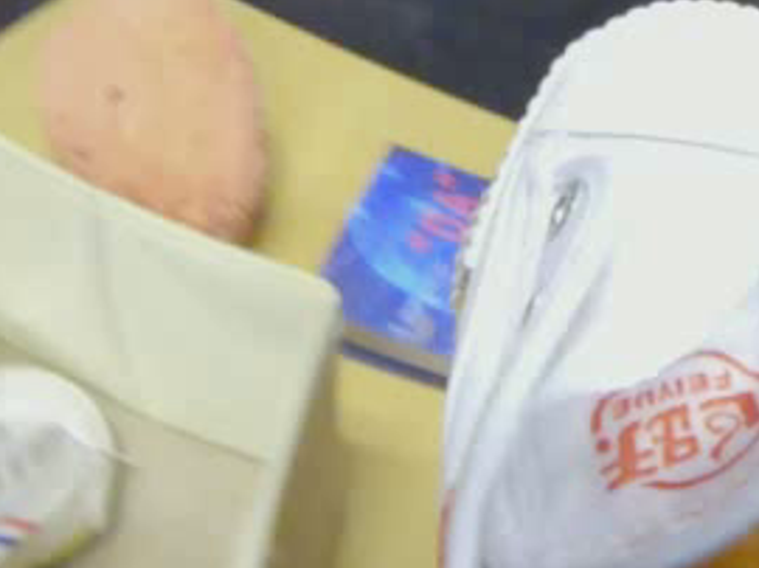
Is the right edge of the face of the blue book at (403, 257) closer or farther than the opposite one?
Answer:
farther
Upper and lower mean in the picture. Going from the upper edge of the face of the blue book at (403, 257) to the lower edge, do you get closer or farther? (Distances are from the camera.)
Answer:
closer
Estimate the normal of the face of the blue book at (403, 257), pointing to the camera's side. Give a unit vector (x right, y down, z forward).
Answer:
[0.17, -0.63, -0.76]
